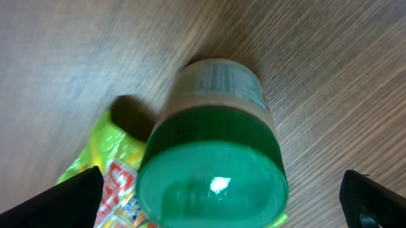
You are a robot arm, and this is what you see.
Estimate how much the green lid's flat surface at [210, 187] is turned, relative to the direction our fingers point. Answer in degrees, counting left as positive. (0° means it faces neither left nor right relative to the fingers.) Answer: 0
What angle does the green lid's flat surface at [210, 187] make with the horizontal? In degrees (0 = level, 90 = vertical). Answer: 5 degrees.
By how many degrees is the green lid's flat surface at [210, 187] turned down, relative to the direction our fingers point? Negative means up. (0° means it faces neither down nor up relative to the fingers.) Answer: -1
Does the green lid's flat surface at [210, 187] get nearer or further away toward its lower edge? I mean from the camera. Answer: Further away.
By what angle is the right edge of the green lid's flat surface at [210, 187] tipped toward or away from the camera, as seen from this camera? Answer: Toward by 4 degrees.
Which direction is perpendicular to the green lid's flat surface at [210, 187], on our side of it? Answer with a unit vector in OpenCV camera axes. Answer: [-0.08, 0.48, -0.87]
